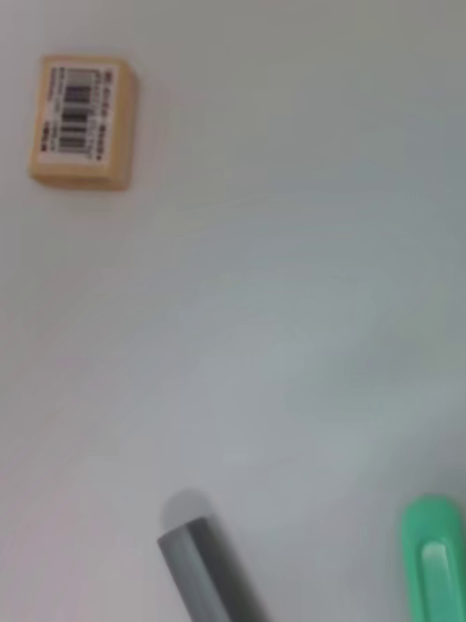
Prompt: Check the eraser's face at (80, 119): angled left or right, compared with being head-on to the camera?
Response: Left

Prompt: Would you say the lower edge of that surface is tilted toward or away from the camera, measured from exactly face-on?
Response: Toward the camera

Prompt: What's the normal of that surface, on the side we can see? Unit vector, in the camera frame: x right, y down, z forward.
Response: (-0.21, -0.25, -0.94)

